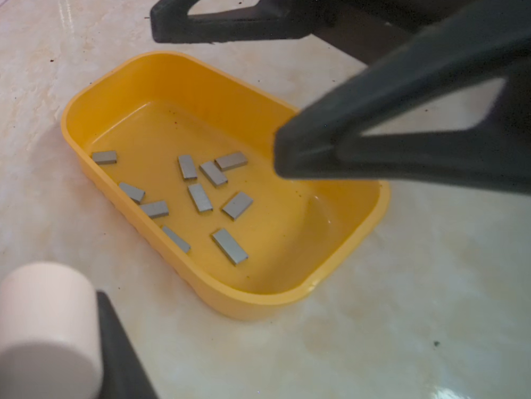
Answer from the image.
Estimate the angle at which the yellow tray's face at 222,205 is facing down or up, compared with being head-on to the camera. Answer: 32 degrees up.
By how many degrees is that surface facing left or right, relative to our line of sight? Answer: 7 degrees right.
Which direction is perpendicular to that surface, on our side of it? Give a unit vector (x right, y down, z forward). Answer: (0.18, -0.55, -0.82)
